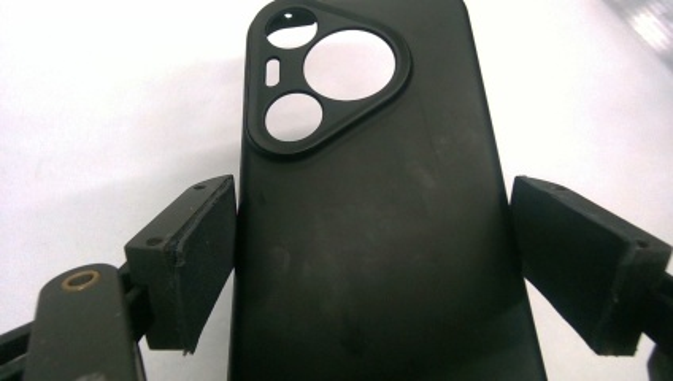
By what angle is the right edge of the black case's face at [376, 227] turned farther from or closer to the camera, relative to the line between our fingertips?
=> 4 degrees closer.
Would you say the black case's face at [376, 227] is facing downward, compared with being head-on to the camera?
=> No.
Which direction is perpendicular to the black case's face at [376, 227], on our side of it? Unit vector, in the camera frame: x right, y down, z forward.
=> [-0.06, -0.29, -0.96]
